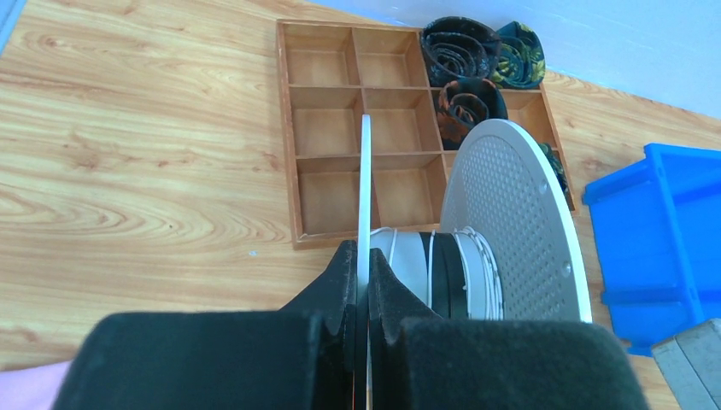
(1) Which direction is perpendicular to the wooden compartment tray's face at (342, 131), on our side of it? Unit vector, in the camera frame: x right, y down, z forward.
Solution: [0.24, -0.29, -0.93]
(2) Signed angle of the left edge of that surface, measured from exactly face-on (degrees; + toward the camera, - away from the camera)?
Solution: 13
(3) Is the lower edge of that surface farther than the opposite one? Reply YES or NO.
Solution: NO
